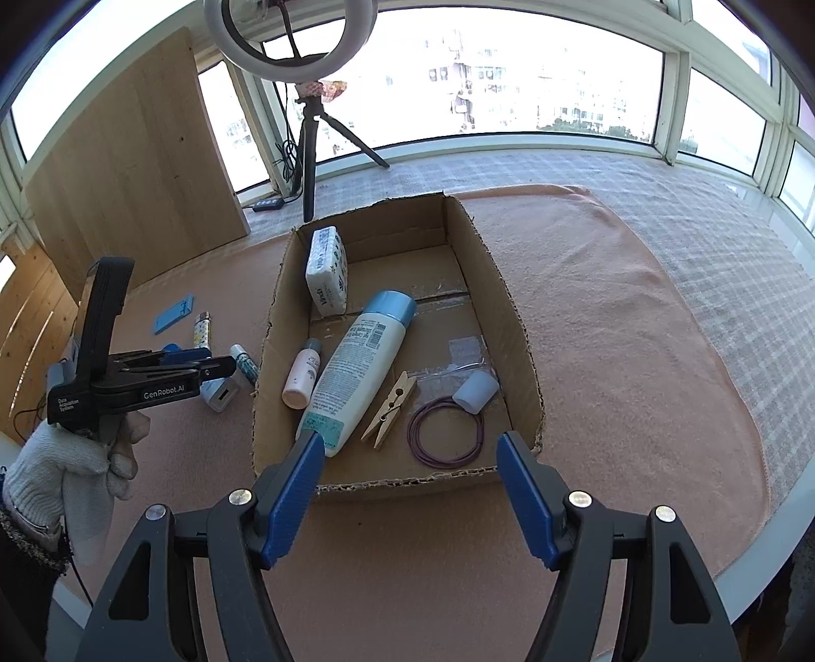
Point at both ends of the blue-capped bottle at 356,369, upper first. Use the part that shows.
400,291 and 313,448

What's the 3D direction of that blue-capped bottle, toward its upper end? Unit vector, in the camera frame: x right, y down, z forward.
(0.39, -0.76, 0.52)

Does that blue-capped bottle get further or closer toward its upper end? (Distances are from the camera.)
Further.

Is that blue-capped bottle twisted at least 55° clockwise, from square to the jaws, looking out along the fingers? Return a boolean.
False

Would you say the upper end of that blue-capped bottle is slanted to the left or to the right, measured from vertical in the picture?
To the right.

